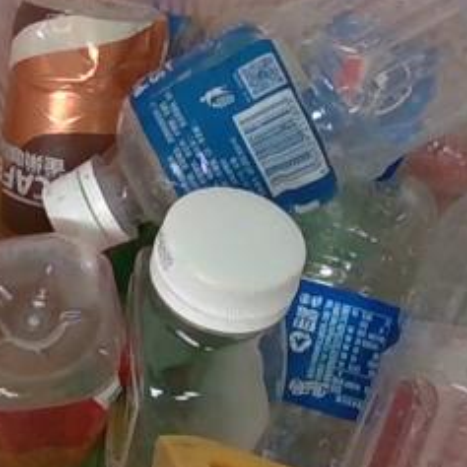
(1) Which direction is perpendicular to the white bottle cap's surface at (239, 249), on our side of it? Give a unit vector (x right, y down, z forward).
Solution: (0.23, -0.65, -0.72)
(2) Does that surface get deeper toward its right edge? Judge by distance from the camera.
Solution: yes
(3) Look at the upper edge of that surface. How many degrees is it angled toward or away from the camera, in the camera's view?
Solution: 41 degrees away
